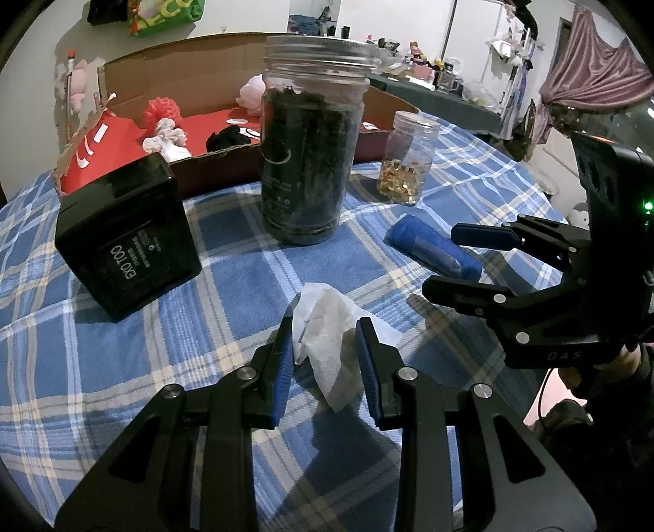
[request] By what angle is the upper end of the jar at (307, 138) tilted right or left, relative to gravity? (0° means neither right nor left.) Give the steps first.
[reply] Ends: upper (319, 35); lower (299, 244)
Axis, lower to upper (right, down, forward): [0.12, -0.65, -0.75]
Up: [0.14, -0.64, -0.76]
Result: 1° left
